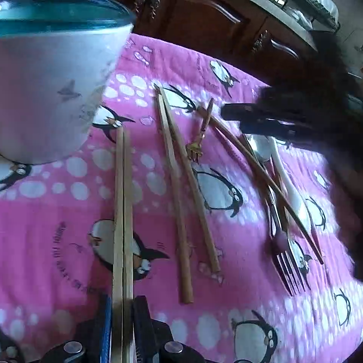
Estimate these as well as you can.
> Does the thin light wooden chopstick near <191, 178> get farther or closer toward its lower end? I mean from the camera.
closer
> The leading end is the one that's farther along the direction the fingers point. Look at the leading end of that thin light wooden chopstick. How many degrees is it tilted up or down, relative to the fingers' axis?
55 deg up
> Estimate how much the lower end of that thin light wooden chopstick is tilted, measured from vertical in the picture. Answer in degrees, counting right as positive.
17
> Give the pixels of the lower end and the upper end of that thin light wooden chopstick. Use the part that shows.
<215, 272> and <158, 87>
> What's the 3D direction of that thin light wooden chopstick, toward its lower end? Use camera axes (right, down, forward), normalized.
[0.21, 0.81, -0.54]
